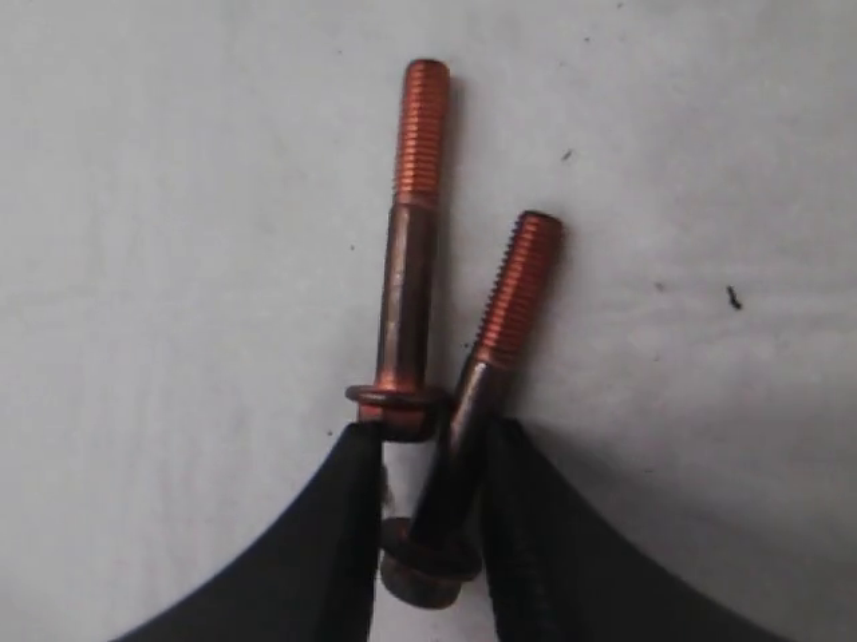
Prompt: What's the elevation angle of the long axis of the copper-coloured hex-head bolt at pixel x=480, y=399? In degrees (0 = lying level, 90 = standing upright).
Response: 3°

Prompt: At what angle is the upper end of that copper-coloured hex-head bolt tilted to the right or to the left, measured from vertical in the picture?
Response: to the right by 19°

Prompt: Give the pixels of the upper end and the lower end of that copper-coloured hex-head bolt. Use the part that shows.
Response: x=544, y=214 and x=411, y=603

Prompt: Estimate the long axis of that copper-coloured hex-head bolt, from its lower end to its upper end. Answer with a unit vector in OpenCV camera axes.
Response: x=0.32, y=-0.94, z=-0.05

